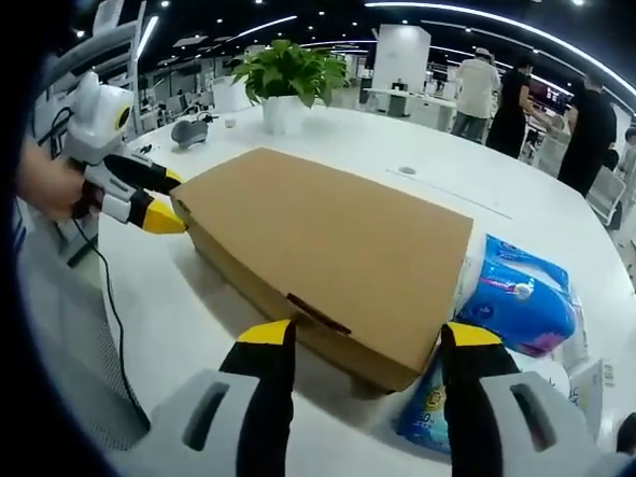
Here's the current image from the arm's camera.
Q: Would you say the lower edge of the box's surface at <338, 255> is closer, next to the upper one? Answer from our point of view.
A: Yep.
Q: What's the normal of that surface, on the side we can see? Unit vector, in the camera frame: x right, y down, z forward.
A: x=-0.04, y=-0.75, z=-0.66
